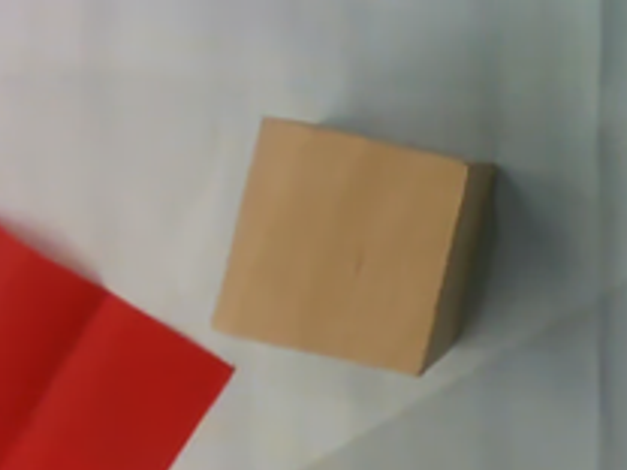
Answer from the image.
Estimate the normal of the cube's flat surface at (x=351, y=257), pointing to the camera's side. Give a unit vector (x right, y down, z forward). (-0.21, 0.06, -0.98)
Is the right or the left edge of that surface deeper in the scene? The left edge
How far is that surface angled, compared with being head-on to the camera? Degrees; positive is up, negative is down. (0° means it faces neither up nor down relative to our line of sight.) -4
